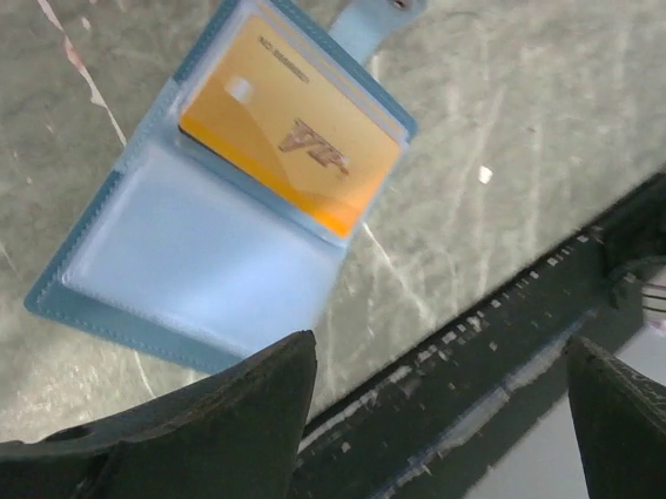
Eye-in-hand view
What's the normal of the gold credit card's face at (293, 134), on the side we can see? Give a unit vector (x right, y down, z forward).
(0.41, 0.19, -0.89)
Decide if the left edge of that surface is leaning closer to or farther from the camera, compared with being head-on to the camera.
closer to the camera
